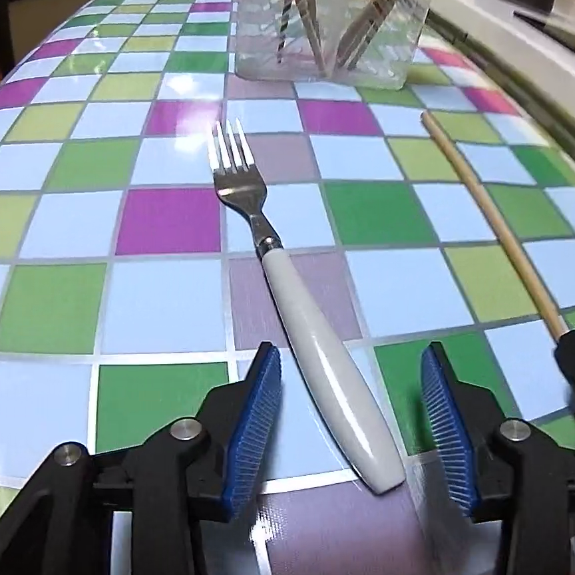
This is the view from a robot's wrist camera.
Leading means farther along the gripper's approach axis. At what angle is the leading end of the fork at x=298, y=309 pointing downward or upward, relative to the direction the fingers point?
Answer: Up by 31 deg.
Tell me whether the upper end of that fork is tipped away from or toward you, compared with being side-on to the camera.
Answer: Away.
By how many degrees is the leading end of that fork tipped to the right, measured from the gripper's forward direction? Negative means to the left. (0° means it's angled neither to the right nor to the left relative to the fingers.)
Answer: -29
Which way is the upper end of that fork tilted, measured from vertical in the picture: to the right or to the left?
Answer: Left.
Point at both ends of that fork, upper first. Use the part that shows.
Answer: x=216, y=123 and x=391, y=488
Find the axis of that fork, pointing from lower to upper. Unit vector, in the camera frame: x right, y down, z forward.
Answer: [-0.34, -0.72, 0.61]
